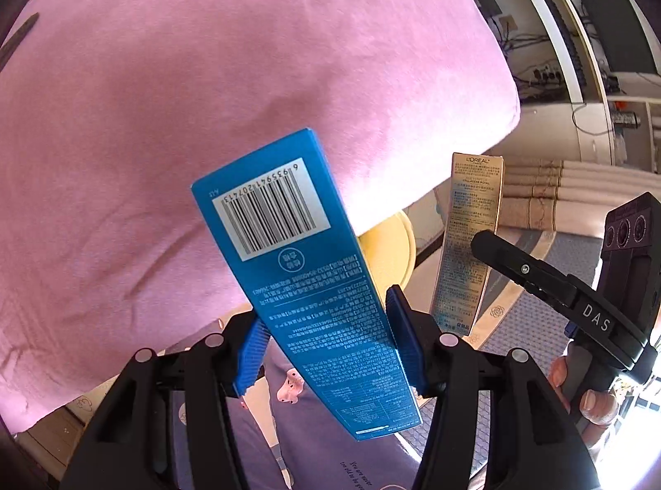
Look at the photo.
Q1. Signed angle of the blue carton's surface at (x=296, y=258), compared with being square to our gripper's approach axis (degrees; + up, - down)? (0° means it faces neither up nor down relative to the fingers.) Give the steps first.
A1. Normal (right, down, forward): [0.03, 0.33, -0.94]
Fingers: [-0.01, -0.33, 0.95]
Result: 0

